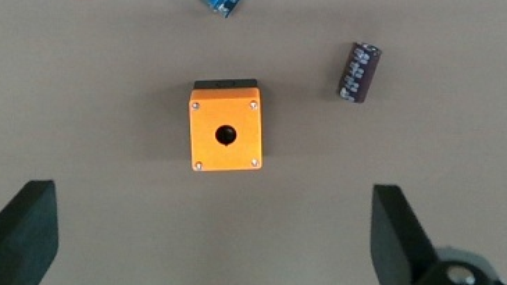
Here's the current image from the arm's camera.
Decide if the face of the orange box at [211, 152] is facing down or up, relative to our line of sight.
Down
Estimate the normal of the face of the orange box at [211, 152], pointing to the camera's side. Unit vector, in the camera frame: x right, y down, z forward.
[0.00, 0.41, -0.91]
